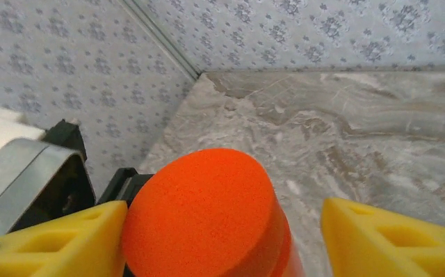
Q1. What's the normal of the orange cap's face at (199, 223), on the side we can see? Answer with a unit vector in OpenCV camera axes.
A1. (-0.28, -0.68, -0.68)

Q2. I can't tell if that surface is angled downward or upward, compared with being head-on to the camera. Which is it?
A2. up

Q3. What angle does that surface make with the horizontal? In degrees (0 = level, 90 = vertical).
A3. 17°

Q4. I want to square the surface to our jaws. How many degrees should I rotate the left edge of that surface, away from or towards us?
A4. turn it towards us by 15°

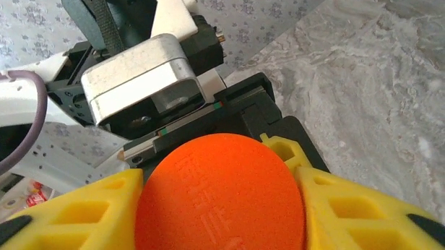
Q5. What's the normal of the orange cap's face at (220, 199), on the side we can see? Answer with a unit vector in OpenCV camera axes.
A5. (-0.12, -0.43, -0.90)

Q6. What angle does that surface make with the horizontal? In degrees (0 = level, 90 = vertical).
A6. 29°

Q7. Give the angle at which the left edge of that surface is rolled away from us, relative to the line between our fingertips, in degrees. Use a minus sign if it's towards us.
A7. 7

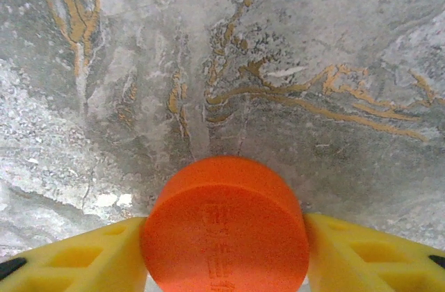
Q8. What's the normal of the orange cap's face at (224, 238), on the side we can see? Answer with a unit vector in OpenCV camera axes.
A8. (-0.08, 0.40, -0.91)

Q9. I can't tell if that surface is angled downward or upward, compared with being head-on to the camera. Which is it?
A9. down

